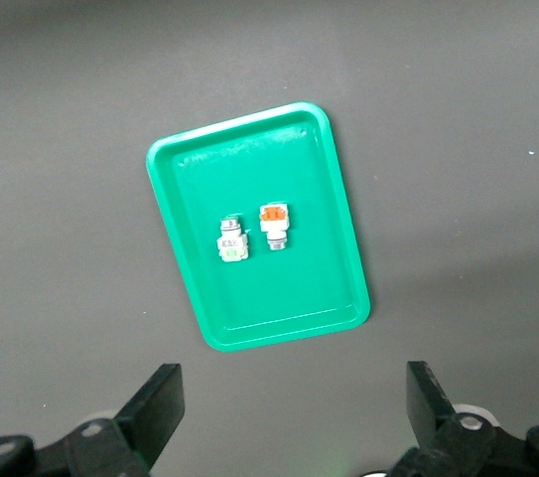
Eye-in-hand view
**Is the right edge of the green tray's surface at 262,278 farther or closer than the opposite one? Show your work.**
Normal (right, down, forward): [-0.19, 0.23, -0.95]
Result: Closer

